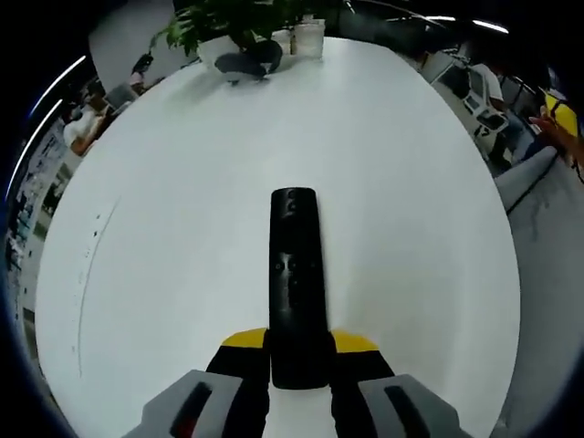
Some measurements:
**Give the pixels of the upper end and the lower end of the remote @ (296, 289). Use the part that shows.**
(291, 187) and (302, 389)

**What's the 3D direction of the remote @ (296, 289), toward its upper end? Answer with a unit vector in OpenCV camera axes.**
x=-0.04, y=-0.84, z=0.54

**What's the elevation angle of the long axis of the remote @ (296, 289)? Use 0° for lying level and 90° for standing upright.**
4°

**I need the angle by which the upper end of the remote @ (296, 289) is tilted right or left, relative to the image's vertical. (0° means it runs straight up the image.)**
Left by 3°

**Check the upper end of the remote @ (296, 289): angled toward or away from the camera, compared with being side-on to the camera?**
Away from the camera

